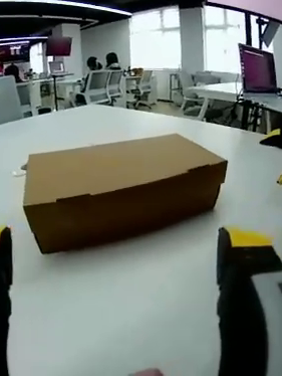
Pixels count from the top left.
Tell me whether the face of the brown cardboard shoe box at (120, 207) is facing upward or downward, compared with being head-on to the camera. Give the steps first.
Normal (right, down, forward): (0.42, 0.54, -0.73)
Result: Down.
